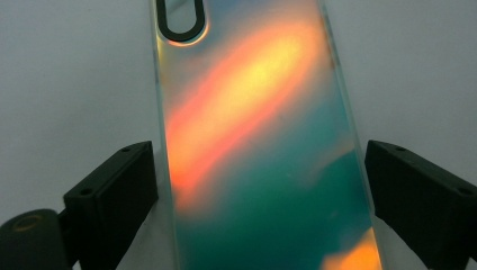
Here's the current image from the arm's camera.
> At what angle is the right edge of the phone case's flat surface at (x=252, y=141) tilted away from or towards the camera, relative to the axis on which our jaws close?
towards the camera by 1°
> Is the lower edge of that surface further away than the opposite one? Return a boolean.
false
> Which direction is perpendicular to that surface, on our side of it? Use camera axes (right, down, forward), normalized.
[-0.02, -0.18, -0.98]
